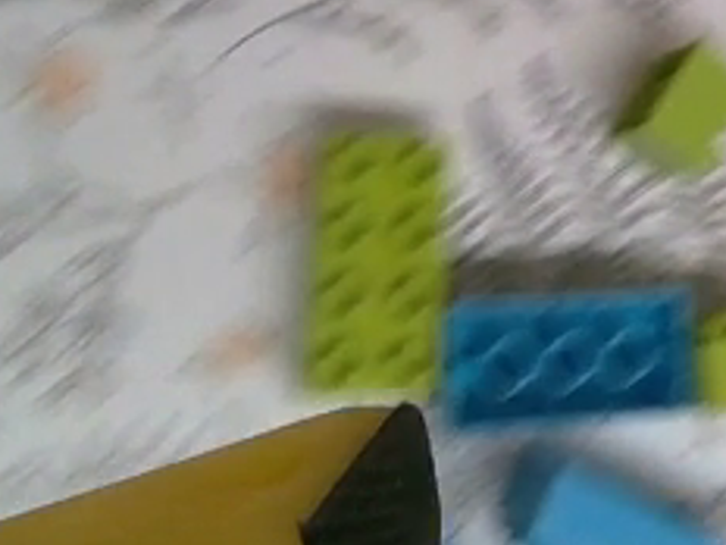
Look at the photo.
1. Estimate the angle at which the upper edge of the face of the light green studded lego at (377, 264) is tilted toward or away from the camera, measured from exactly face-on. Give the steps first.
Normal (right, down, forward): x=0.17, y=-0.01, z=-0.98
Result: 1° away
